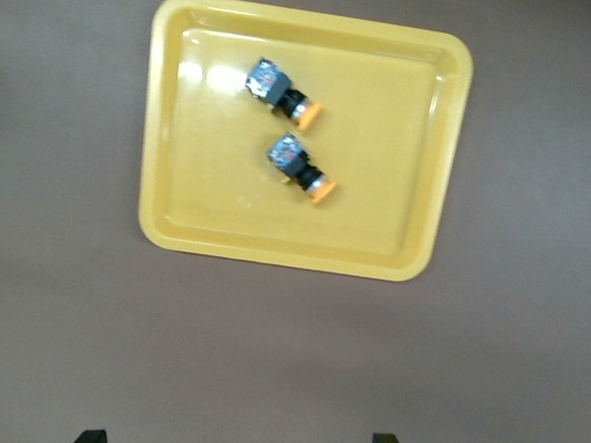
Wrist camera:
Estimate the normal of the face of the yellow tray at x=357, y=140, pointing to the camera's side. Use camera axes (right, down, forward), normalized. [0.04, 0.11, -0.99]
